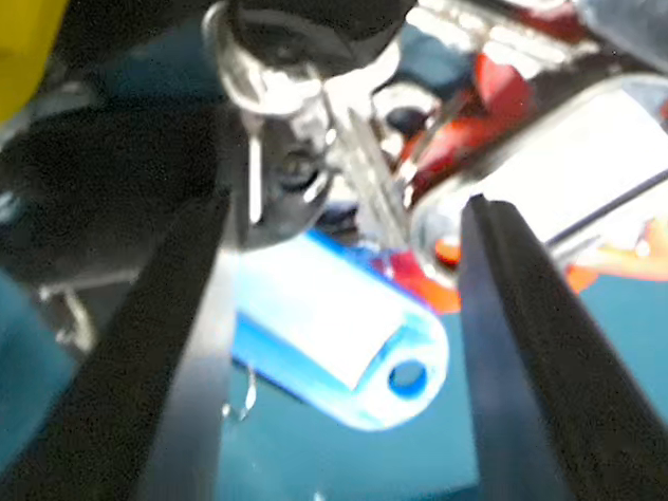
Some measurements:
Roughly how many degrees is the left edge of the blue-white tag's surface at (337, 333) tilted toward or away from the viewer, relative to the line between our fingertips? Toward by 8 deg
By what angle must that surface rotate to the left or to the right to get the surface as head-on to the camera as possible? Turn it left by 12 deg
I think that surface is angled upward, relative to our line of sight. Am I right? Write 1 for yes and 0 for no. 0
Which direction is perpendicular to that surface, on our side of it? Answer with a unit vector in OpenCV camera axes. [0.15, 0.59, -0.80]
